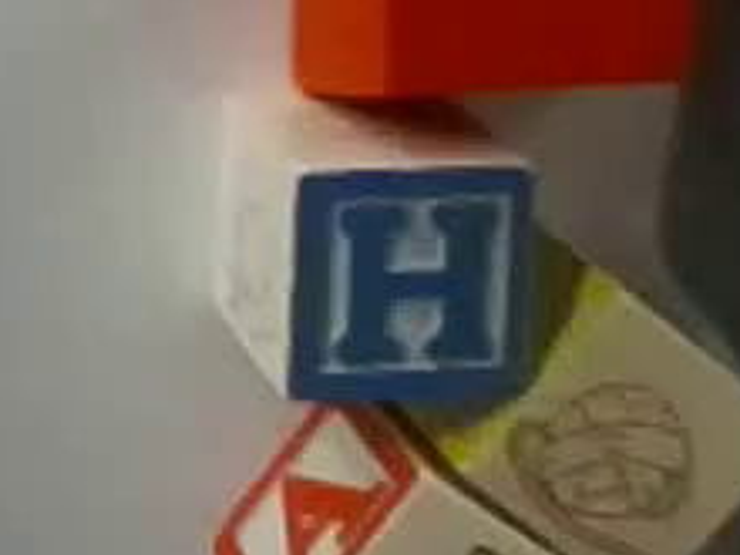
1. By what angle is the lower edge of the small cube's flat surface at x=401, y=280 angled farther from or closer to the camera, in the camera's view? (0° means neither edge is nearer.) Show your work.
Normal (right, down, forward): (0.33, 0.30, -0.90)
Result: Farther from the camera by 19°.
